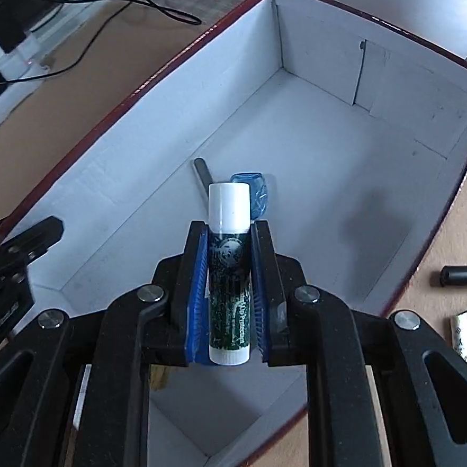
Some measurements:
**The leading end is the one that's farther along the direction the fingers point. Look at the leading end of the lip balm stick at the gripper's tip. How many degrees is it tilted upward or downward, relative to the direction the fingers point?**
upward by 57°

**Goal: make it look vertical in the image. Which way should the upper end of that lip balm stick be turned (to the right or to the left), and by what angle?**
0°

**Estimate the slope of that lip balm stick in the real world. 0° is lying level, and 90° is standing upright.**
13°

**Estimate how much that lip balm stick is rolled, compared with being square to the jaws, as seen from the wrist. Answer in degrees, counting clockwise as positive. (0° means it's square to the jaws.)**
0

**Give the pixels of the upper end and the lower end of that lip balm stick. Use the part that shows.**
(229, 182) and (230, 365)

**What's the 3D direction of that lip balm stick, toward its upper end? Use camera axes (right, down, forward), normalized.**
x=-0.01, y=-1.00, z=0.06

